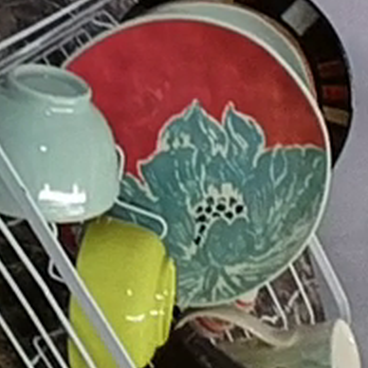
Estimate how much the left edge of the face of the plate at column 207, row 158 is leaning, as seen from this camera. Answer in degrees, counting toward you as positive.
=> -12
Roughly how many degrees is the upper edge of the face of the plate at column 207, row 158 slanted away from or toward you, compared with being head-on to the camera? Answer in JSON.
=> {"direction": "toward", "degrees": 22}
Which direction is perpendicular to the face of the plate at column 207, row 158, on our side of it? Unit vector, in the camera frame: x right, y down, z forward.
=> (-0.23, 0.39, -0.89)
